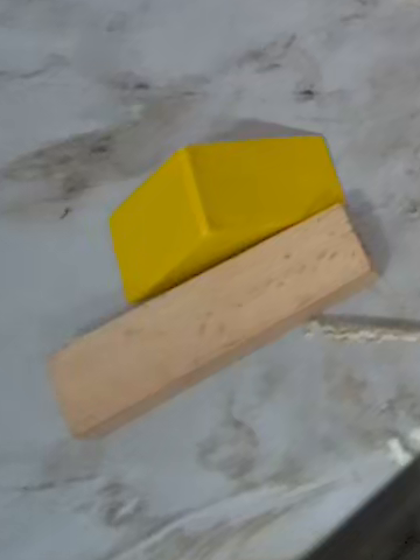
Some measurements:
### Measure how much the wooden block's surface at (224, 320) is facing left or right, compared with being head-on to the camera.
13° left

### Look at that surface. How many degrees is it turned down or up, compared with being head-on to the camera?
12° up

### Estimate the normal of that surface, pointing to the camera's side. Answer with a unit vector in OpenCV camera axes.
(-0.24, -0.23, -0.94)

